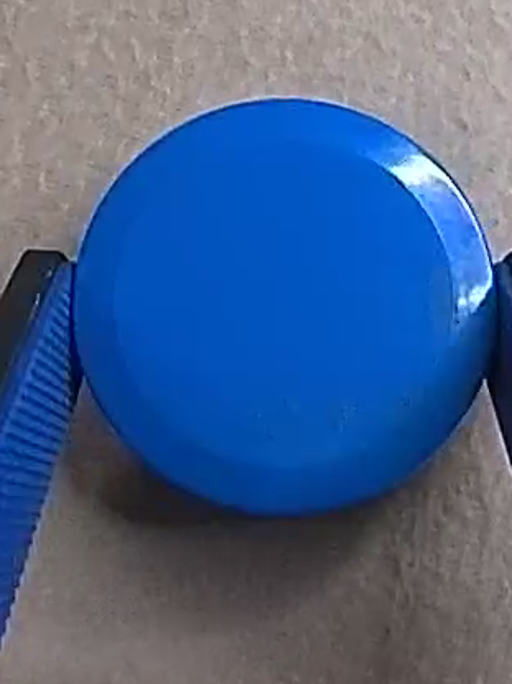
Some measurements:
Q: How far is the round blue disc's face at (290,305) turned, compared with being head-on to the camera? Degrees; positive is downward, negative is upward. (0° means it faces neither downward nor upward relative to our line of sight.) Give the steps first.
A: Normal (right, down, forward): (-0.08, -0.01, -1.00)
Result: -2
